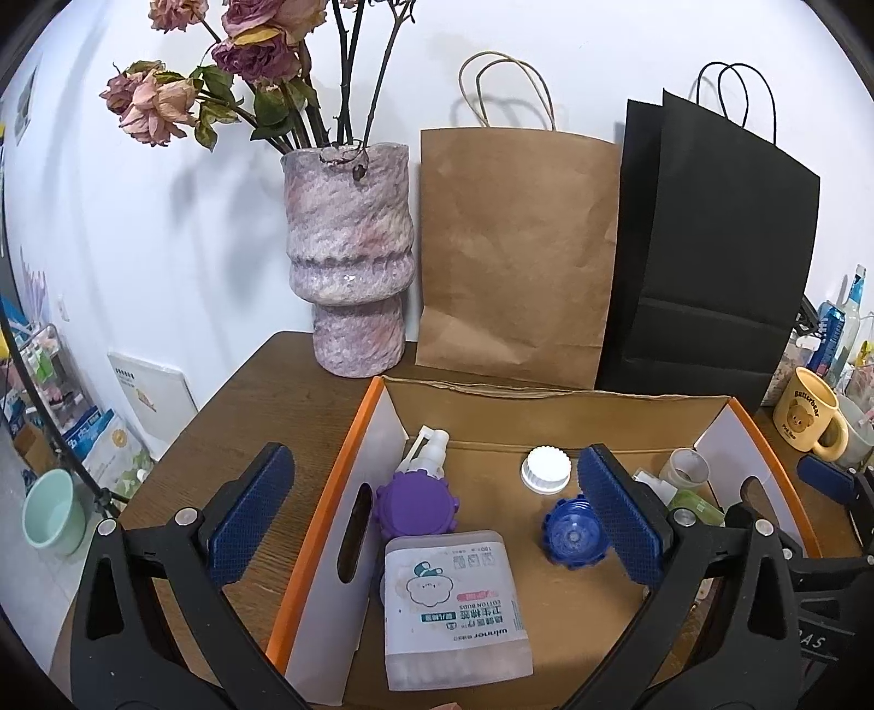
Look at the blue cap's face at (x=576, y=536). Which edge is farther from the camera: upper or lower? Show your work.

Normal (right, down, forward): (-0.03, -0.76, -0.64)
Result: the upper edge

